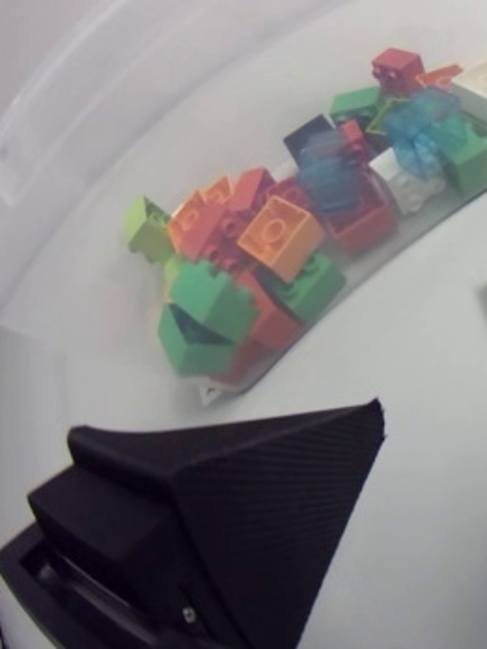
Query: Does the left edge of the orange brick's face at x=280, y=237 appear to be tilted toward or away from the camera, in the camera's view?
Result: Toward the camera.
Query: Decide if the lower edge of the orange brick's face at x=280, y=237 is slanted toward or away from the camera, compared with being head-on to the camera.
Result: Away from the camera.
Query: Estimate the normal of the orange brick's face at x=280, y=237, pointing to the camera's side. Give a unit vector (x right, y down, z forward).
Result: x=0.40, y=0.72, z=-0.57
